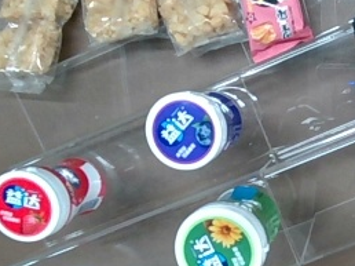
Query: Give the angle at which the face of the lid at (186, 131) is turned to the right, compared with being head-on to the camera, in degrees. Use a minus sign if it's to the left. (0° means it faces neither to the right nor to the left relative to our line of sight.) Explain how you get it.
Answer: Normal (right, down, forward): (-0.31, 0.09, -0.95)
Result: -17
